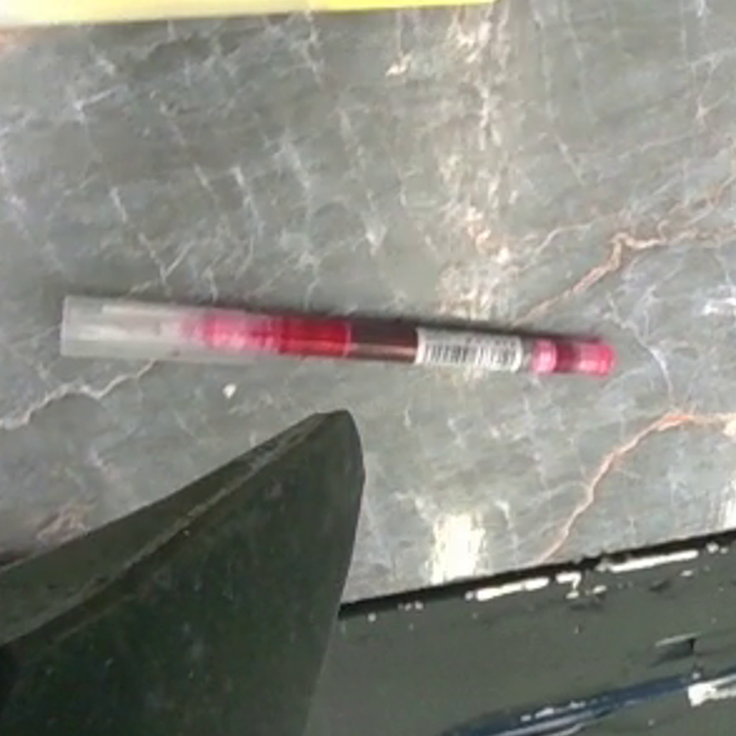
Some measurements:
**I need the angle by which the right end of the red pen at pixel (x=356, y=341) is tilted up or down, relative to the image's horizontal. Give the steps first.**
Ends: right (x=614, y=356); left (x=61, y=324)
Result: 3° down.

